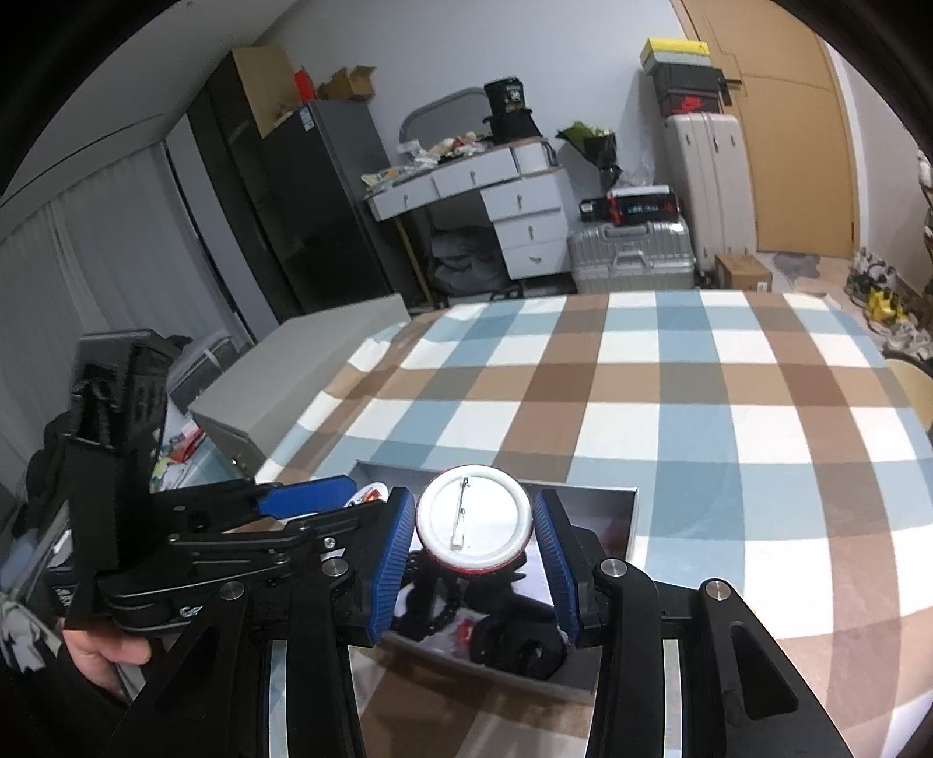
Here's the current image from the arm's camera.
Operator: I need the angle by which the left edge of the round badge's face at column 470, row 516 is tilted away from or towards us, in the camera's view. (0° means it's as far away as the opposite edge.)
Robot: Away from us by 6°
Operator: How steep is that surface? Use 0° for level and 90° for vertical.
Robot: 19°
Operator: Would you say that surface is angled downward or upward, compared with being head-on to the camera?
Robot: Upward
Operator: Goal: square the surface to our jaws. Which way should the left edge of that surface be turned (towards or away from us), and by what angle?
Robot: Turn it towards us by 5°
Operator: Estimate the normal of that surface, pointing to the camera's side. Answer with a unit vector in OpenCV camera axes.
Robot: [-0.11, -0.67, -0.74]
